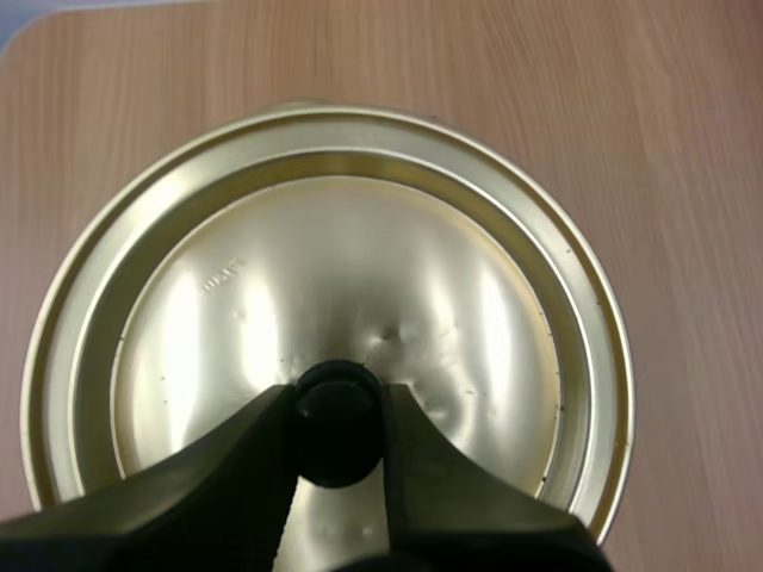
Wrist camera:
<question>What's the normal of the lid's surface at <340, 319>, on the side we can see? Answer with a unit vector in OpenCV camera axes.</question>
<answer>(0.01, -0.08, -1.00)</answer>
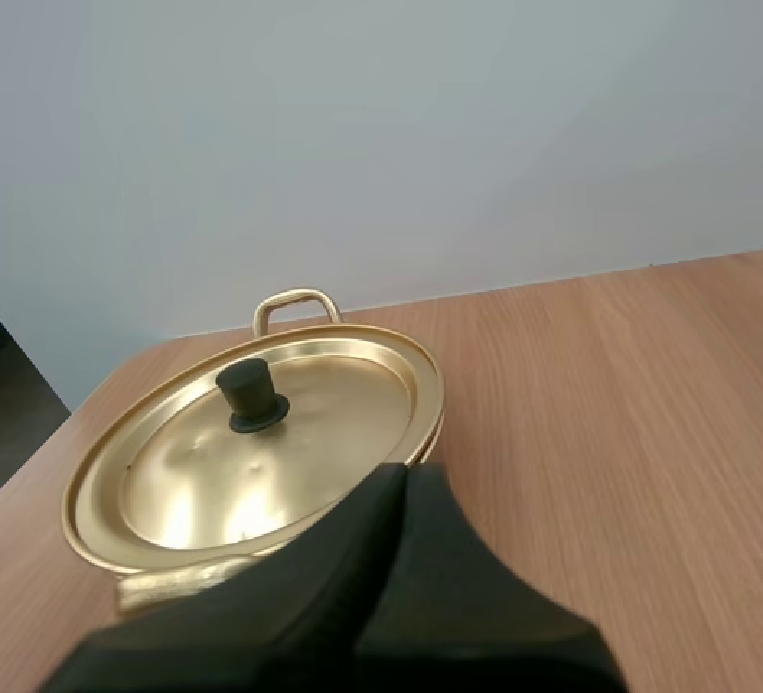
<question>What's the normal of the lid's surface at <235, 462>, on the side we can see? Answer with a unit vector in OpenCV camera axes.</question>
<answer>(-0.26, -0.84, -0.48)</answer>
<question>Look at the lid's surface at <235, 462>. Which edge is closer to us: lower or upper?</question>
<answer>the lower edge</answer>
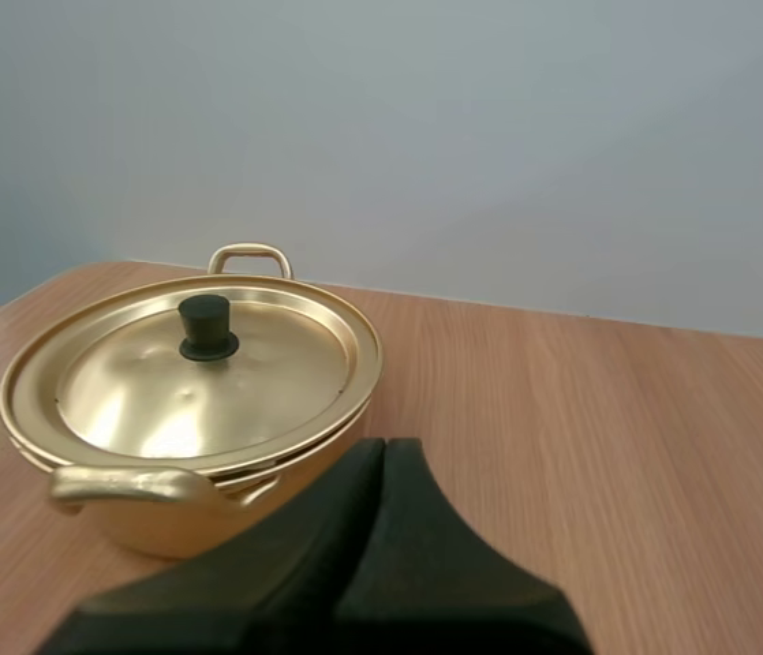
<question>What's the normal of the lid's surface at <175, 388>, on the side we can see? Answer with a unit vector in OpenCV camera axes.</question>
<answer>(0.05, -0.85, -0.53)</answer>
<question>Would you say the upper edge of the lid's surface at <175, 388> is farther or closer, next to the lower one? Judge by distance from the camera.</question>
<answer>farther</answer>
